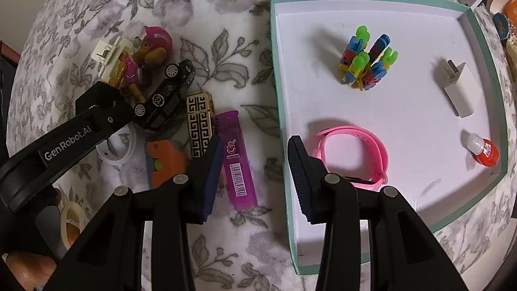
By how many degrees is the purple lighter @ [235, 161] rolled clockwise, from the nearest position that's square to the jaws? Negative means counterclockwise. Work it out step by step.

Ends: upper [227, 111]; lower [245, 210]
Axis, lower to upper (right, down, forward): (-0.19, -0.98, 0.05)
Fingers: (-0.02, -0.51, 0.86)
Result: -13

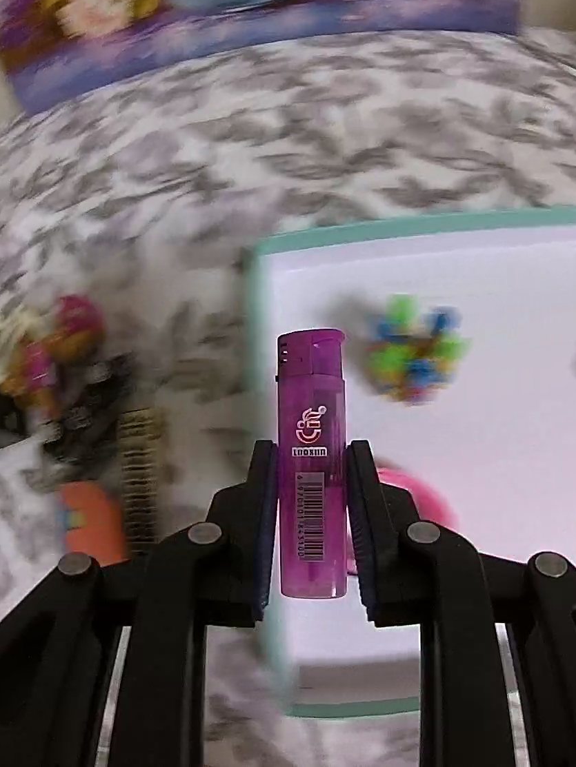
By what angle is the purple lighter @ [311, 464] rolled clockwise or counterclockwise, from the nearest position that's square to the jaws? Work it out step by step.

Ends: upper [306, 329]; lower [316, 598]
Axis, lower to upper (right, down, forward): (-0.03, -0.98, 0.18)
Fingers: (0.04, -0.34, 0.94)
Result: counterclockwise by 2°

